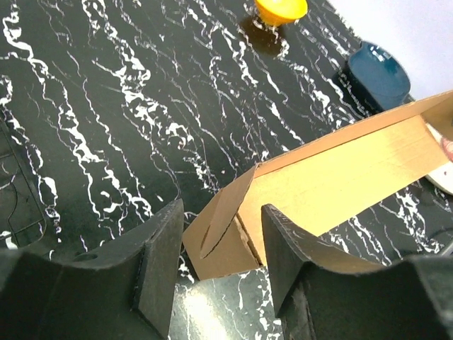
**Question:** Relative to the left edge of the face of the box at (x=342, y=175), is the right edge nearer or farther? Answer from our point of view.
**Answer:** farther

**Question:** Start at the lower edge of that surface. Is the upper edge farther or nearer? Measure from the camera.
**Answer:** farther

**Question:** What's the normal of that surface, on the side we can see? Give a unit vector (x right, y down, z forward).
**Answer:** [0.29, -0.39, -0.87]

